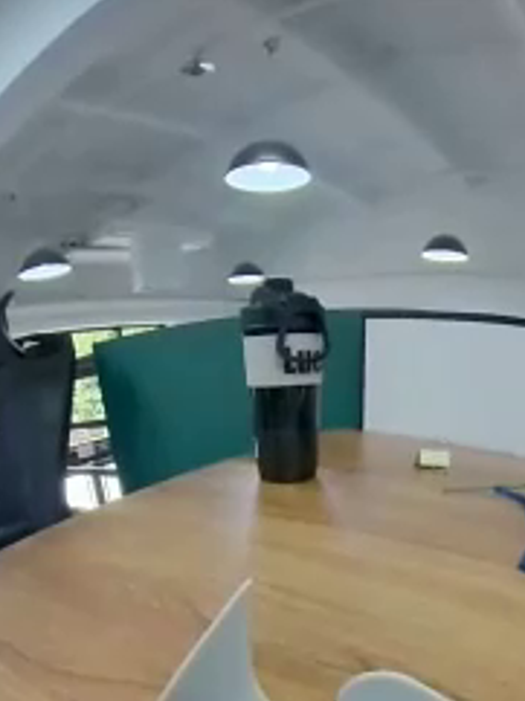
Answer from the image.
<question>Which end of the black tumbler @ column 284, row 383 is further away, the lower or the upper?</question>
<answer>the lower end</answer>
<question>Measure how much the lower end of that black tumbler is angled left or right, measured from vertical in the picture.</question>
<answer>right by 4°</answer>
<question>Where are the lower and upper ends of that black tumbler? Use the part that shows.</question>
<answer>column 291, row 482 and column 278, row 279</answer>
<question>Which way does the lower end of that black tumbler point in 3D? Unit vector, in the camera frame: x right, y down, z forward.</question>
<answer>[0.08, 0.99, 0.12]</answer>
